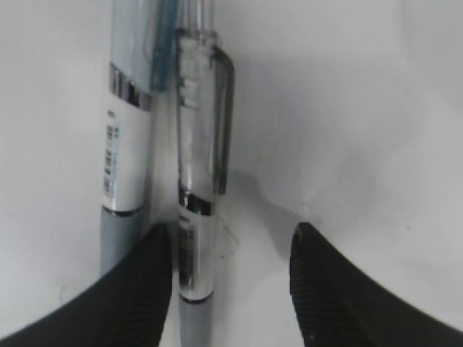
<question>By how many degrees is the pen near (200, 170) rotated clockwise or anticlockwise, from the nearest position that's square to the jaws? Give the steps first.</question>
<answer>Ends: upper (207, 0); lower (193, 346)
Axis, lower to upper (right, down, forward): x=0.07, y=-0.93, z=-0.37
Fingers: x=-0.02, y=-0.45, z=0.89
Result: 4 deg clockwise</answer>
